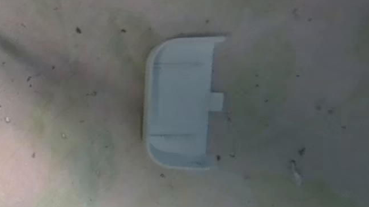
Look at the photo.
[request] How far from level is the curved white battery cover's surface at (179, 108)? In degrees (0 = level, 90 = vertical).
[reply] 1°
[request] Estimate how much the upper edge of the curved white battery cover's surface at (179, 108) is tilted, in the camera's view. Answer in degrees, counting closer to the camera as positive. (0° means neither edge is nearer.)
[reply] 11
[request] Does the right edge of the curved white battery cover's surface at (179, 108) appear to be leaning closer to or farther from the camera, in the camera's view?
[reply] farther
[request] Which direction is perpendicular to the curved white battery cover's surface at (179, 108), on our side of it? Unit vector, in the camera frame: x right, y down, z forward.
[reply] [0.49, 0.15, -0.86]
